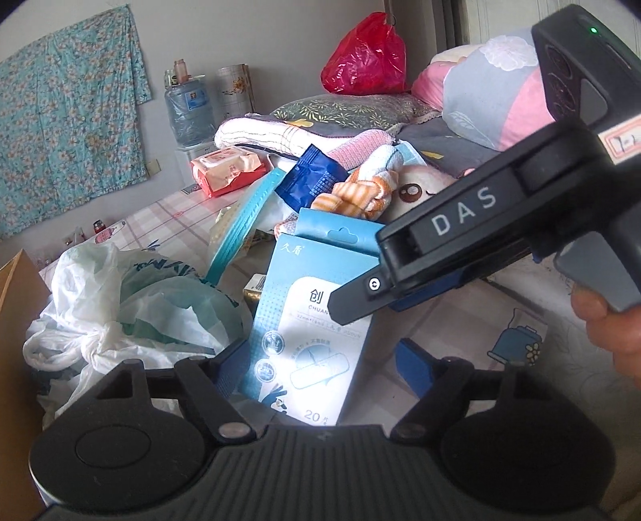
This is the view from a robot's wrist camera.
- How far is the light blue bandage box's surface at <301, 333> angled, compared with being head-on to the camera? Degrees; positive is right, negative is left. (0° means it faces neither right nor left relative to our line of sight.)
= -20
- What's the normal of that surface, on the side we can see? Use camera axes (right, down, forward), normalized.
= x=-0.28, y=-0.15, z=-0.95
